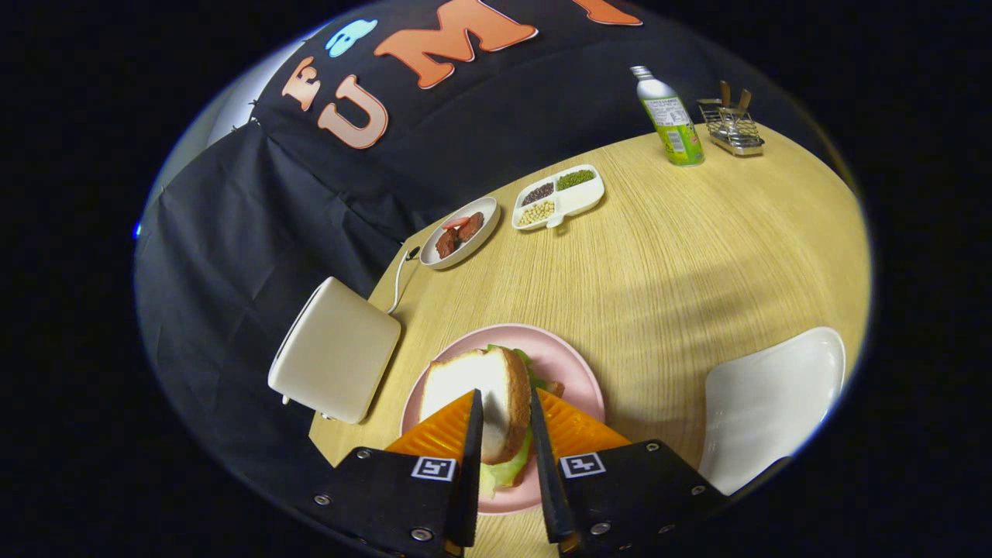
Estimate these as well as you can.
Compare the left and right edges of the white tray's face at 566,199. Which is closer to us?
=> The right edge.
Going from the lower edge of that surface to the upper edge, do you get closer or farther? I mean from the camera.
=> Farther.
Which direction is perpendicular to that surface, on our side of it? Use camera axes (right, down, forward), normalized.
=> x=-0.59, y=-0.58, z=-0.56
